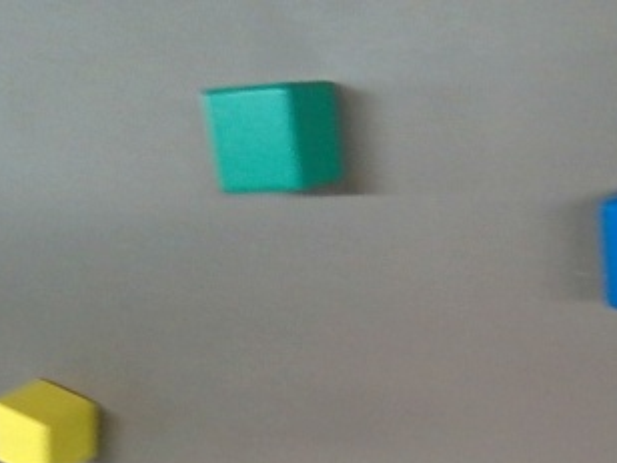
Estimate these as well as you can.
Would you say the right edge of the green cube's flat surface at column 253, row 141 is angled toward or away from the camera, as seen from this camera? toward
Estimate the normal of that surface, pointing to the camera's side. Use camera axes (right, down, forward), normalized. x=-0.44, y=0.18, z=-0.88
